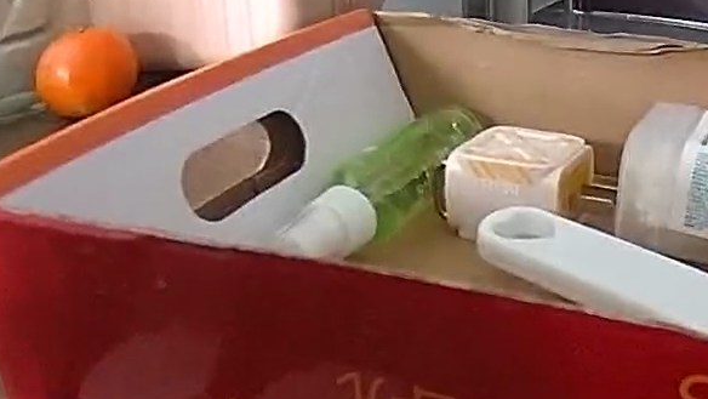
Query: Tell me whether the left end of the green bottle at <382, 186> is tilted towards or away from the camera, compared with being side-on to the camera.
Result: Towards the camera
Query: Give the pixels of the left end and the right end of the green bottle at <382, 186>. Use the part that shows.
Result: <291, 263> and <473, 111>
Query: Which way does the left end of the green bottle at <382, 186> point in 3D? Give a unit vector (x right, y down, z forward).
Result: (-0.53, 0.44, -0.73)
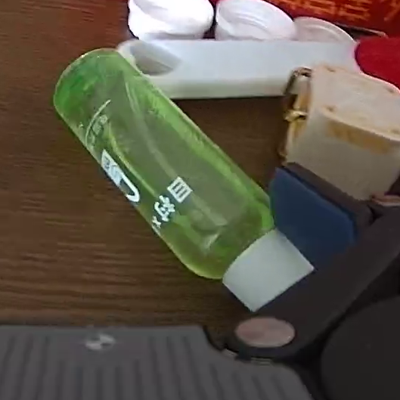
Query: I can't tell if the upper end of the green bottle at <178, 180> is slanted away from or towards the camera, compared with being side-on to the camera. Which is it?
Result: Away from the camera
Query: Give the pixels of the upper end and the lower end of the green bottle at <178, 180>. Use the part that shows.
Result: <76, 59> and <280, 298>
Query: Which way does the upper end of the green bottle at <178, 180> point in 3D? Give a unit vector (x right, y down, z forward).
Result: (-0.60, -0.70, 0.39)
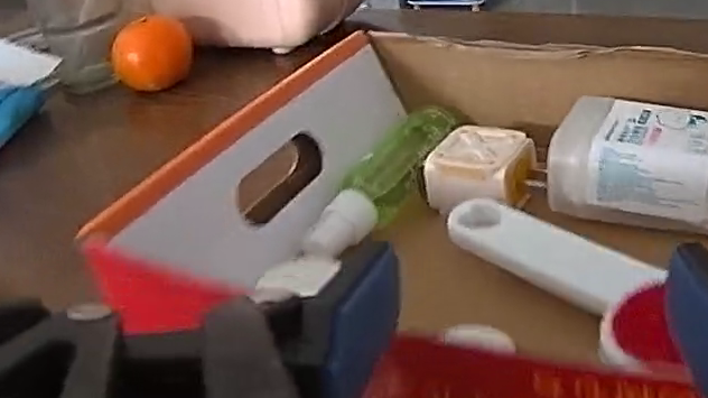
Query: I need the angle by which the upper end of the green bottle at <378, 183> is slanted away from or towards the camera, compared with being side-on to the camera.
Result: 44 degrees away from the camera
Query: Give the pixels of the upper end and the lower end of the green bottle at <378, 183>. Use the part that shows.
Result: <442, 104> and <314, 262>
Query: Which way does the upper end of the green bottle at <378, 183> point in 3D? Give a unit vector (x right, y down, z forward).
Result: (0.48, -0.57, 0.66)
